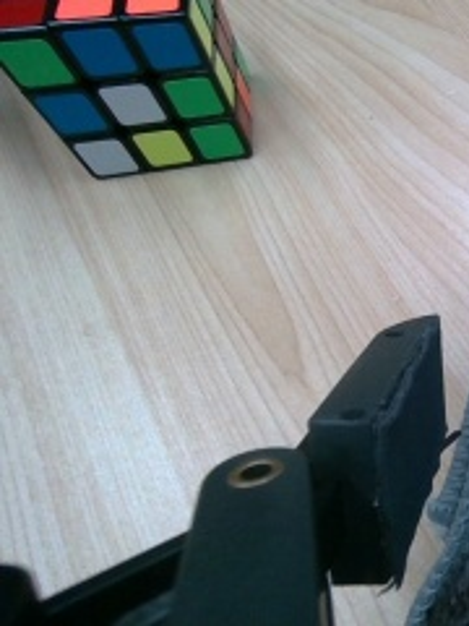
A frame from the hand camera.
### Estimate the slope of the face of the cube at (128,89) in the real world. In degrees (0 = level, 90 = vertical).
87°

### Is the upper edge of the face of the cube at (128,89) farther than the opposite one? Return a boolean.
False

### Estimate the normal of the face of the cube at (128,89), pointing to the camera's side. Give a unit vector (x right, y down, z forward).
[-0.02, 0.78, -0.62]

